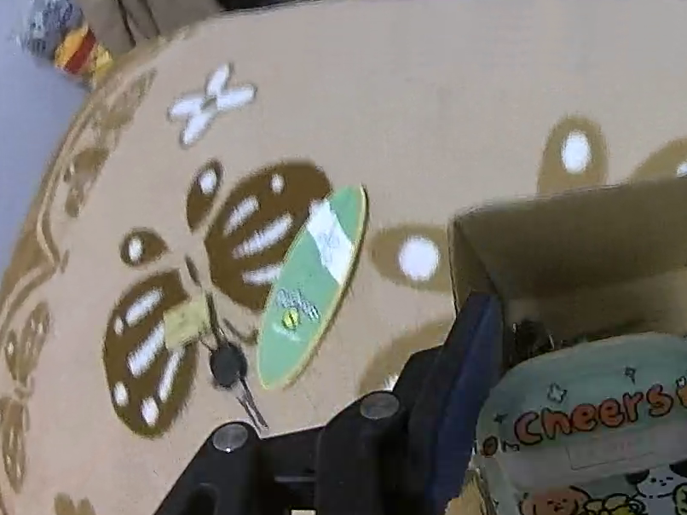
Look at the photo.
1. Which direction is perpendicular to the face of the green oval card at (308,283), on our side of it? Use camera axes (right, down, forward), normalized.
[-0.52, -0.33, -0.79]
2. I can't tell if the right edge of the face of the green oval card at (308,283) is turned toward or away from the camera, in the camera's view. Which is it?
toward
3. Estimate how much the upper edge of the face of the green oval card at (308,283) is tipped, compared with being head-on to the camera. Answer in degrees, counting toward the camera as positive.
-21
